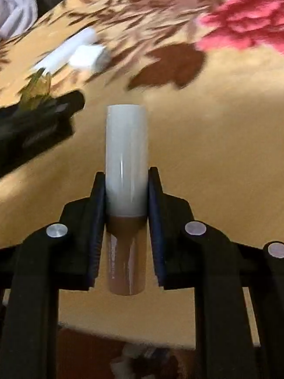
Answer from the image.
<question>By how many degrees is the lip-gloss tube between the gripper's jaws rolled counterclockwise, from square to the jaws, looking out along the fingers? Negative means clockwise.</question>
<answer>1</answer>
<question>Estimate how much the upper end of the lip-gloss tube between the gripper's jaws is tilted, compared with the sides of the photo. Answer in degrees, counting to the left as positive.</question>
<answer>1</answer>
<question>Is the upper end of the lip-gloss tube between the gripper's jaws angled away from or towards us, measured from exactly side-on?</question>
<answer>towards</answer>
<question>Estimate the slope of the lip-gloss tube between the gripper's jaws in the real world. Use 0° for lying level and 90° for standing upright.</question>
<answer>44°</answer>
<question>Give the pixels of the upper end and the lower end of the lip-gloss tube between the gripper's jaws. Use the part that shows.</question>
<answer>column 125, row 104 and column 128, row 295</answer>
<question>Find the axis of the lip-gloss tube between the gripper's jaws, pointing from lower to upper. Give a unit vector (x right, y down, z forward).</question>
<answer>x=0.00, y=-0.94, z=-0.35</answer>
